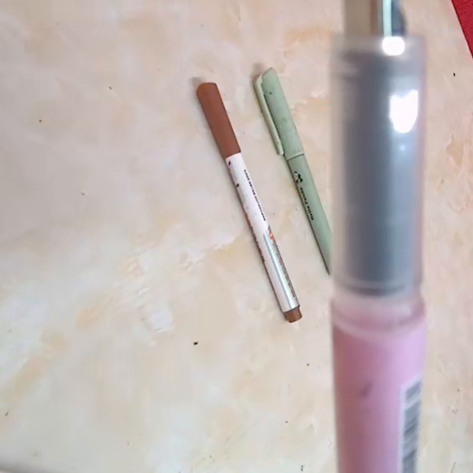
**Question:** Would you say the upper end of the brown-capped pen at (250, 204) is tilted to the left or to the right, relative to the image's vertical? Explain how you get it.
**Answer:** Ends: upper (203, 82); lower (295, 321)
Result: Left.

